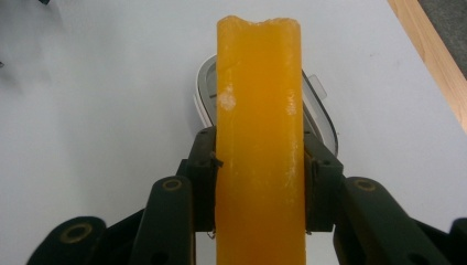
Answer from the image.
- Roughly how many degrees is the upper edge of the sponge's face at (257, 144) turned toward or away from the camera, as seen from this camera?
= away from the camera by 1 degree
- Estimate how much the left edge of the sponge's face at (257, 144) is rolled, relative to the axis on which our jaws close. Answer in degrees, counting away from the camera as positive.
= 5
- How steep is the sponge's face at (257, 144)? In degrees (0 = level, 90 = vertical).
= 12 degrees
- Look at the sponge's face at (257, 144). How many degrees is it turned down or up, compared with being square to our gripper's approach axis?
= up by 22 degrees
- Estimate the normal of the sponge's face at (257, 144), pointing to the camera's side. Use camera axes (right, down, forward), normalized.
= (-0.08, -0.07, -0.99)
